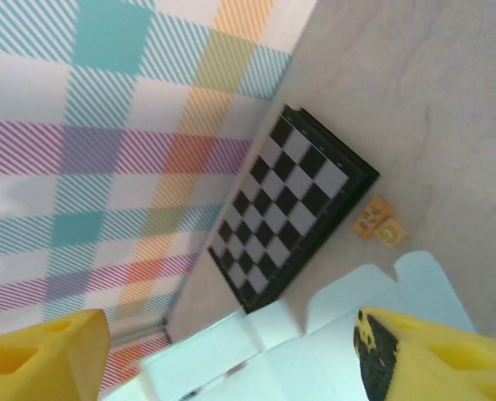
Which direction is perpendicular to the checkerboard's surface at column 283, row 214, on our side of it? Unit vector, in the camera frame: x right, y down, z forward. x=-0.74, y=0.05, z=-0.67
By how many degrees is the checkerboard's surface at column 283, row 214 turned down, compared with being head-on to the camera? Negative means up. 6
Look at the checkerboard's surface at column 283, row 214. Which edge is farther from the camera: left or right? Left.
